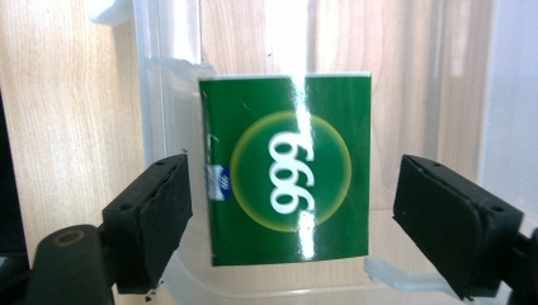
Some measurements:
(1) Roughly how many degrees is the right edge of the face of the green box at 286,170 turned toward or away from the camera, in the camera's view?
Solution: 7 degrees away from the camera
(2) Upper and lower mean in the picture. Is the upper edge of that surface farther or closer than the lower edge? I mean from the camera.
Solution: closer
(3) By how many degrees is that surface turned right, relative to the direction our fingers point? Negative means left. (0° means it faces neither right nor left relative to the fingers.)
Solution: 3
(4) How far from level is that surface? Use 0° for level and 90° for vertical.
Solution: 1 degree
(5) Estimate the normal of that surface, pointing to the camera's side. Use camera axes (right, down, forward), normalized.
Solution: (0.07, 0.14, -0.99)
